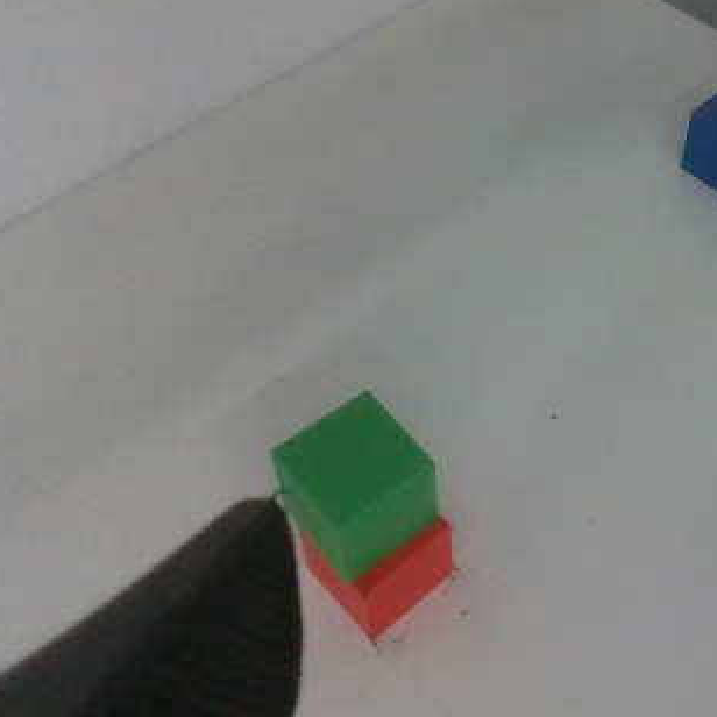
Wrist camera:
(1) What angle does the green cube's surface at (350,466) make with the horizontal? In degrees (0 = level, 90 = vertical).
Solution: 4 degrees
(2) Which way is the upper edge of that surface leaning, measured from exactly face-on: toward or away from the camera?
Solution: Away
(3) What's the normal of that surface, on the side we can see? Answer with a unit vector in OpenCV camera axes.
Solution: x=-0.08, y=-0.55, z=-0.83
